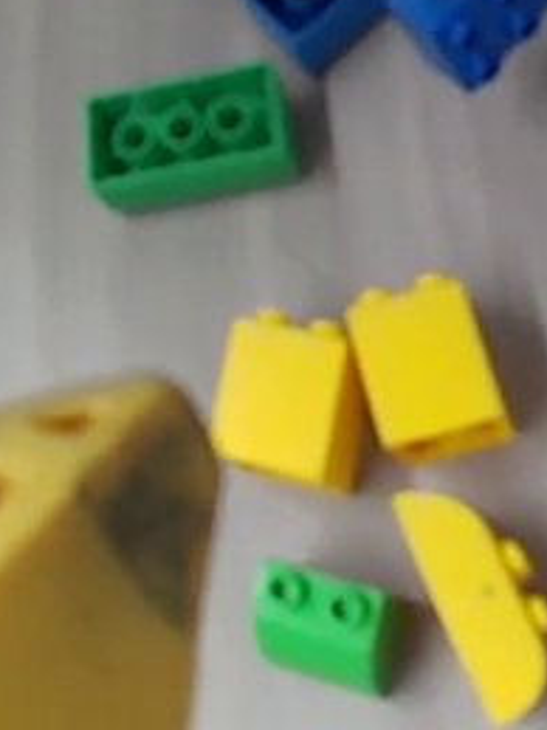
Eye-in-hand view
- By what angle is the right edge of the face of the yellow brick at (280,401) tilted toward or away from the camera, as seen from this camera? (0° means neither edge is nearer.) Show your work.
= Normal (right, down, forward): x=-0.29, y=-0.25, z=-0.92
Result: Toward by 17°
